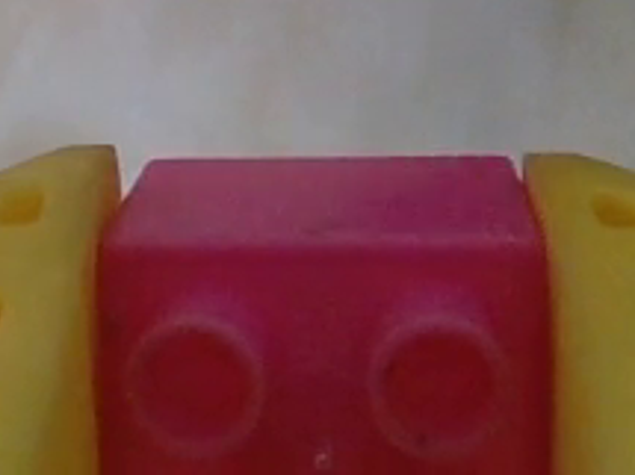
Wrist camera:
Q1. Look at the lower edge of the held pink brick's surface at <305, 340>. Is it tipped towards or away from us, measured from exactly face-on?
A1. Away.

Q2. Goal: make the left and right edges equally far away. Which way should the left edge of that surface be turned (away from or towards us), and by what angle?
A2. Turn it 1° towards us.

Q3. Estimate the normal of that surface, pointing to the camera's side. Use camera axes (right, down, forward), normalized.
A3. x=-0.01, y=0.25, z=-0.97

